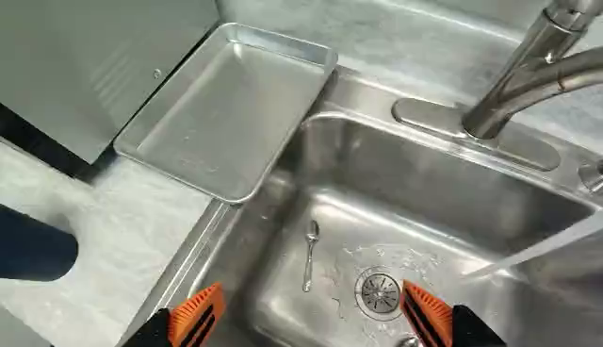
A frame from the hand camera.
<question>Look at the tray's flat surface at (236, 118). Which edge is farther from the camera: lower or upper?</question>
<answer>the upper edge</answer>
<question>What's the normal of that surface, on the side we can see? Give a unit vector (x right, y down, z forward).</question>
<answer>[-0.05, -0.56, -0.82]</answer>
